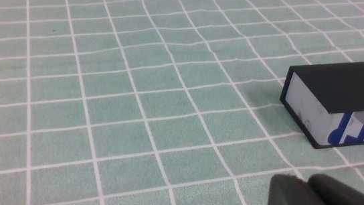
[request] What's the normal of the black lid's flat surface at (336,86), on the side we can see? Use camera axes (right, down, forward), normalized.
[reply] (0.05, -0.79, -0.61)
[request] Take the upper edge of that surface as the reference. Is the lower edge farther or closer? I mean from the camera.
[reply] closer
